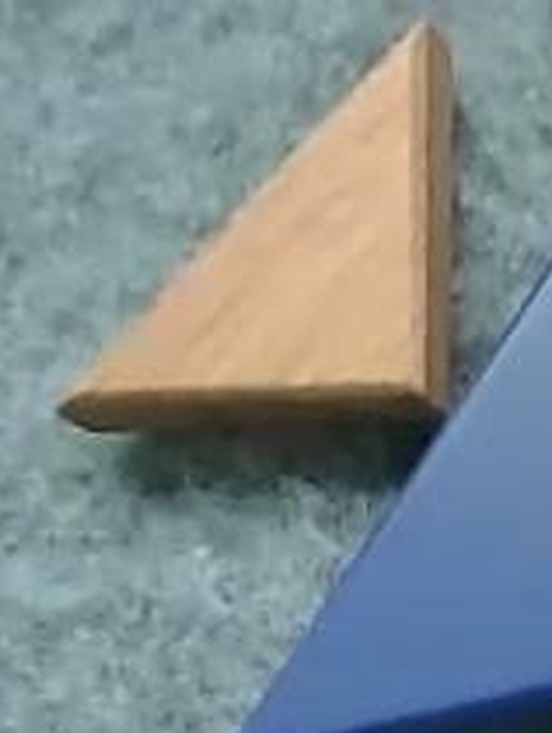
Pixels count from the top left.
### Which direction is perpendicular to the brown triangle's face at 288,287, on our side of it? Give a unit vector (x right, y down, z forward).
[-0.40, -0.36, -0.84]

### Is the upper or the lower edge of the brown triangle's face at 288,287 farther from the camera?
Upper.

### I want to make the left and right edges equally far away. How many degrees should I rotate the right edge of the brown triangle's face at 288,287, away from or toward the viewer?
Turn it away from the viewer by 25°.

